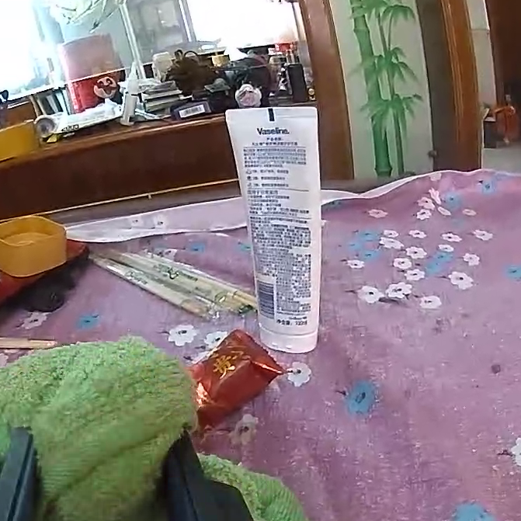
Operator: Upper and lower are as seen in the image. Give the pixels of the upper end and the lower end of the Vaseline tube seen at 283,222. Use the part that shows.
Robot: 265,92 and 290,353
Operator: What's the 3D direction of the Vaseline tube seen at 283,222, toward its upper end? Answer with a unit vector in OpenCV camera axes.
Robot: [-0.08, -0.94, -0.32]
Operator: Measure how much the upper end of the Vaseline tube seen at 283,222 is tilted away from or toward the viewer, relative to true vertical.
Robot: 8 degrees away from the viewer
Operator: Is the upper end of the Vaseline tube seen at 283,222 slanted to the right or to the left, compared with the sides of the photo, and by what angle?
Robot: 5 degrees to the left
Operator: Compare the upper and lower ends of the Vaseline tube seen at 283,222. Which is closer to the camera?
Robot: the upper end
